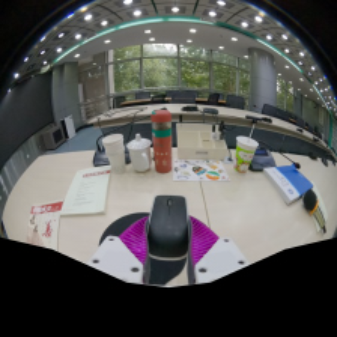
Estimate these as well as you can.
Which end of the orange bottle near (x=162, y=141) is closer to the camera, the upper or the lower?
the upper end
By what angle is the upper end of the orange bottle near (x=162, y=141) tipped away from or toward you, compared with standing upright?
3° away from me
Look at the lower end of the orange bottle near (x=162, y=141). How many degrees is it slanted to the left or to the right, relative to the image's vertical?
2° to the right
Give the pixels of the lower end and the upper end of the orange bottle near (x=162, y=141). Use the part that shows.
(x=163, y=172) and (x=161, y=110)
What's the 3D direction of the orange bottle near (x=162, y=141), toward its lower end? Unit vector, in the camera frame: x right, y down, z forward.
x=0.02, y=0.85, z=0.52
